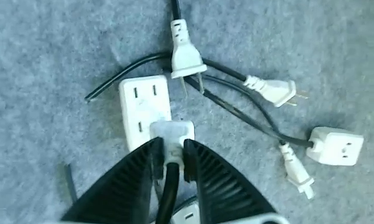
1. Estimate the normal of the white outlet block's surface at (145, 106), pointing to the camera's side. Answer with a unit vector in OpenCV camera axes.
x=0.32, y=0.17, z=-0.93
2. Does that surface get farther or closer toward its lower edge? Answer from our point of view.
farther
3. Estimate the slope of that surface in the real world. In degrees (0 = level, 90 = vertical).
2 deg
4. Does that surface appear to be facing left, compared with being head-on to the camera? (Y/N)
N
